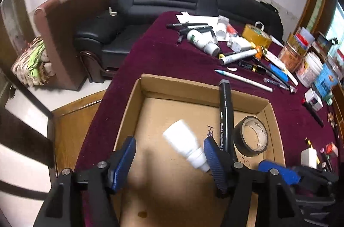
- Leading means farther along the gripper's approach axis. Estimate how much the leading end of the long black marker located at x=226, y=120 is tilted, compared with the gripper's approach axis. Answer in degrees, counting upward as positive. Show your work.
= Ends: upper x=223, y=79; lower x=226, y=161
Axis, lower to upper (right, down, forward): [0.05, -0.97, 0.24]
Fingers: [-0.03, -0.33, 0.94]
Result: 57
